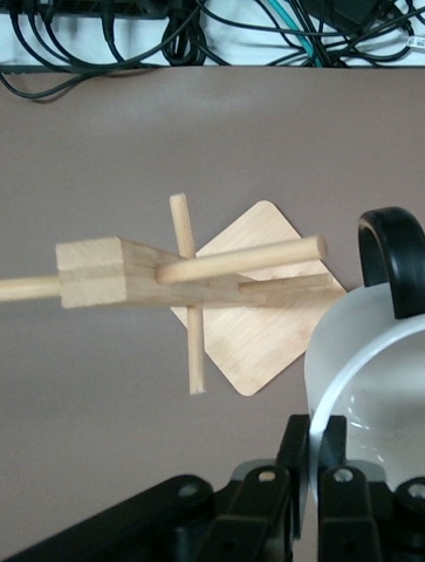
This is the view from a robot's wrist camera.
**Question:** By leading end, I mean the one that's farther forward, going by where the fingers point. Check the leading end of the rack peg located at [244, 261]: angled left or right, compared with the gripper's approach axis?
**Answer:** left

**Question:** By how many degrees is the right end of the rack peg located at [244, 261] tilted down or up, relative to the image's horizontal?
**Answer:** up by 10 degrees

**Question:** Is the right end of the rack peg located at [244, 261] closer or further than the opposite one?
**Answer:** closer

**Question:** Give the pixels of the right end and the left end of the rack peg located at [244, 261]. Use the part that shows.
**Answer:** [327, 246] and [155, 276]

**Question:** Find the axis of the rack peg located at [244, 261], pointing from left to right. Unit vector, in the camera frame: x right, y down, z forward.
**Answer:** [0.77, -0.13, -0.62]

